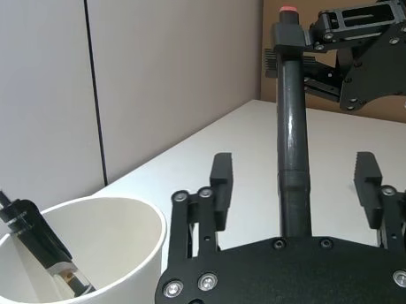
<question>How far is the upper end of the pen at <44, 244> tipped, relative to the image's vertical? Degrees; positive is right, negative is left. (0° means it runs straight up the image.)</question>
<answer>-37</answer>
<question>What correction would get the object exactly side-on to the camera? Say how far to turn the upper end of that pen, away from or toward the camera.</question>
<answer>turn it 11 degrees away from the camera</answer>
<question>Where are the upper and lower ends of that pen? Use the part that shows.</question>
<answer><2, 189> and <85, 298></answer>
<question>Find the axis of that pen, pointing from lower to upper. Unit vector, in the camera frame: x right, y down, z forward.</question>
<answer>(-0.51, -0.83, -0.21)</answer>
